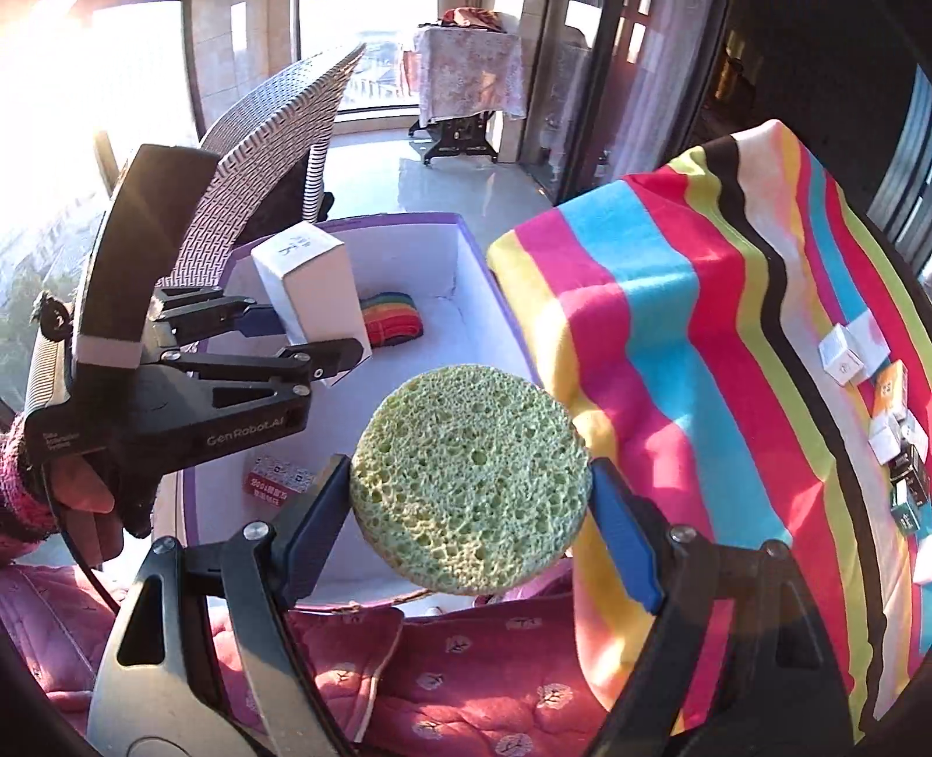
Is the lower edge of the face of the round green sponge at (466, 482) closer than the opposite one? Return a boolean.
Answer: True
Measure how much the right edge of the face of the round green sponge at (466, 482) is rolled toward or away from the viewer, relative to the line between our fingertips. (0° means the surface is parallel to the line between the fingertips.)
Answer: 0 degrees.
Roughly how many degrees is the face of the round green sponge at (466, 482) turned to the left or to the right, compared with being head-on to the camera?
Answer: 0 degrees.
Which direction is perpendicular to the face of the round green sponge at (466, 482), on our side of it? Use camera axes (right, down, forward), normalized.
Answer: x=0.00, y=-0.52, z=-0.86
